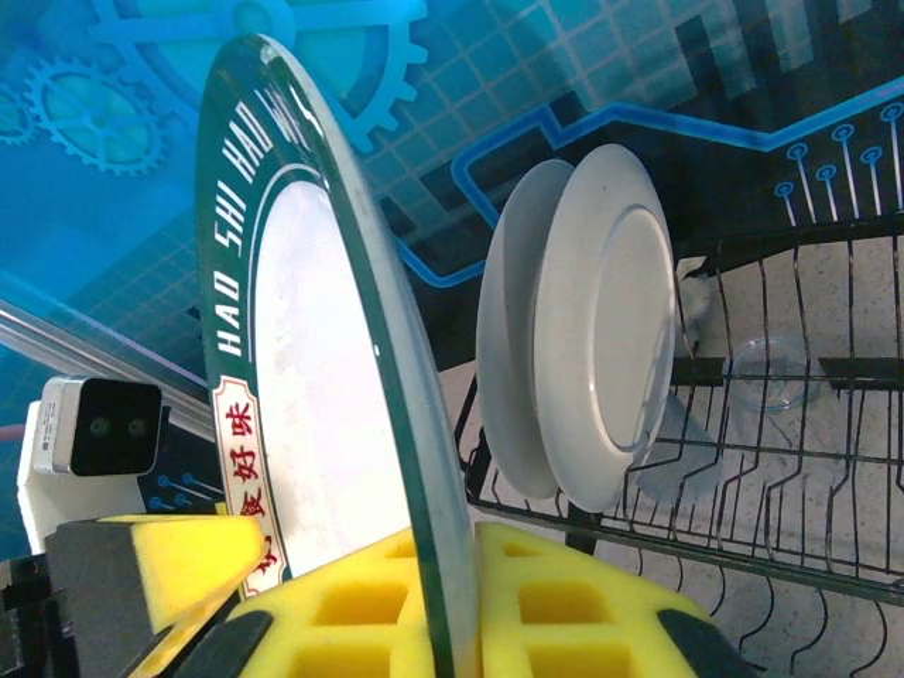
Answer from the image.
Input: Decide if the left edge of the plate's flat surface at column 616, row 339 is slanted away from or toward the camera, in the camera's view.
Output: toward
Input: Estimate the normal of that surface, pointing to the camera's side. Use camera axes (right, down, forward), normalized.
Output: x=0.78, y=0.06, z=-0.62
